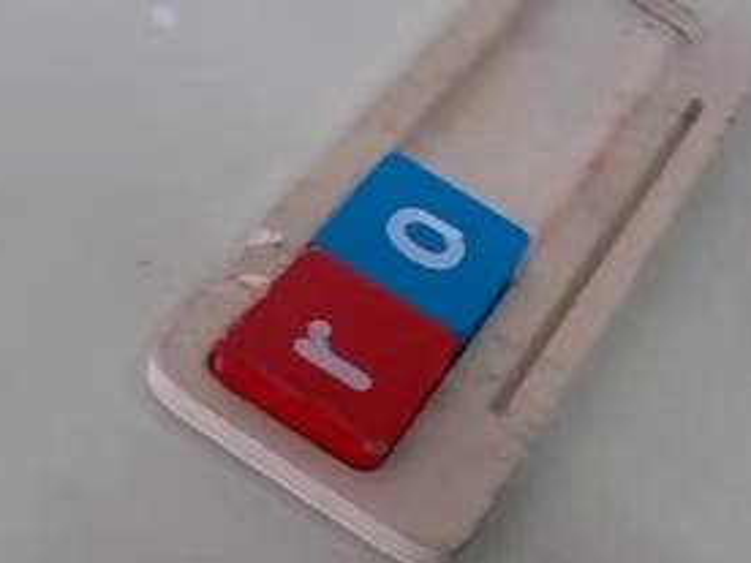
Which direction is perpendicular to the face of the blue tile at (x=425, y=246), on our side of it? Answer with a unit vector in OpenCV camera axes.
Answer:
[0.30, -0.67, -0.68]
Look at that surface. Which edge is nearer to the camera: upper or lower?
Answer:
Lower.
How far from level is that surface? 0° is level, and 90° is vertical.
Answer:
1°.
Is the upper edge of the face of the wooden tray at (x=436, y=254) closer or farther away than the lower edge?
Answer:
Farther away.
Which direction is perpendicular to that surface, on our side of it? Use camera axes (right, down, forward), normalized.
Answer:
[0.30, -0.68, -0.67]
